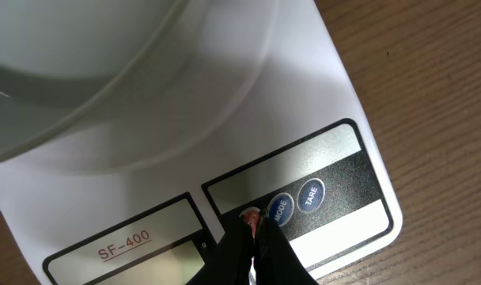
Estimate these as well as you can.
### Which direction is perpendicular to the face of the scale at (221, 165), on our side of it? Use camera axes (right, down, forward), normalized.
(0.00, 0.12, -0.99)

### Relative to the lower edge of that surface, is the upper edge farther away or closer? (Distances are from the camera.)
Closer.

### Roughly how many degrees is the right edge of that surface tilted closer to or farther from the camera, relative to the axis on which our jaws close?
3 degrees farther from the camera.

